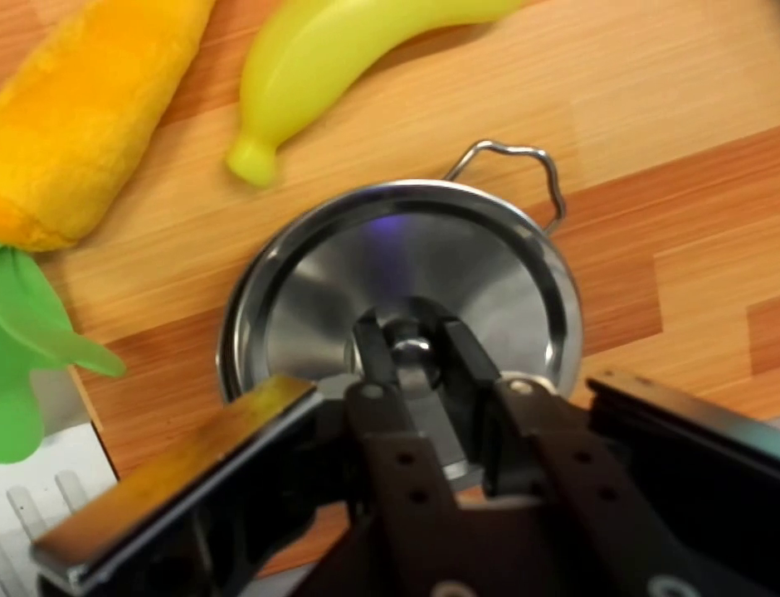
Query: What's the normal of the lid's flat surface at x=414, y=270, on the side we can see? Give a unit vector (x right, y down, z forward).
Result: x=0.10, y=0.22, z=-0.97
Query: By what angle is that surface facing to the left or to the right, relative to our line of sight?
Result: Right by 8 degrees
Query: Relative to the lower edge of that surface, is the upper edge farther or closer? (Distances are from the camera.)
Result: Closer
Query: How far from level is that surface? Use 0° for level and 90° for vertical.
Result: 6 degrees
